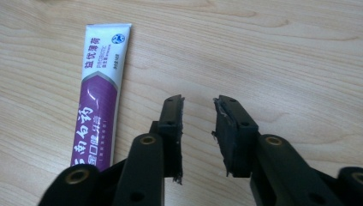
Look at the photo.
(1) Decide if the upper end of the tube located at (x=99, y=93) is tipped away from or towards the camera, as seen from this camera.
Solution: Away from the camera
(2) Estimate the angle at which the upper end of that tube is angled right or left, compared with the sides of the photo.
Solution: Right by 8 deg
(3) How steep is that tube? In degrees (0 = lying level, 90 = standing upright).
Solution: 7 deg
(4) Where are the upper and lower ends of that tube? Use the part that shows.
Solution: (x=110, y=17) and (x=89, y=170)
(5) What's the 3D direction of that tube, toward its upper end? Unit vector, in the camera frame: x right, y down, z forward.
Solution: [-0.05, -0.92, 0.40]
